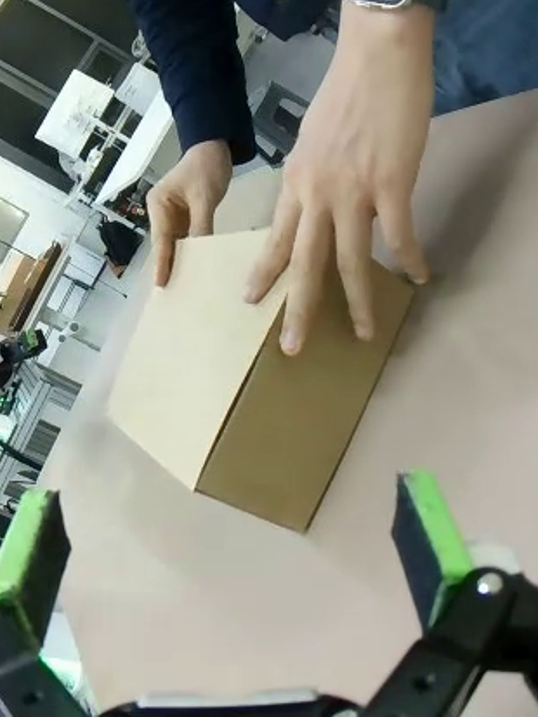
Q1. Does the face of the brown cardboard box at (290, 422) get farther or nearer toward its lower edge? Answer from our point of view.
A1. Farther

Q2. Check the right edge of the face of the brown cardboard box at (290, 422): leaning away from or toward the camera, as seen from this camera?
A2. Away

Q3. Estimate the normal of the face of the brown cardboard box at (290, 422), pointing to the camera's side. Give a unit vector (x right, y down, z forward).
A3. [0.36, 0.09, -0.93]

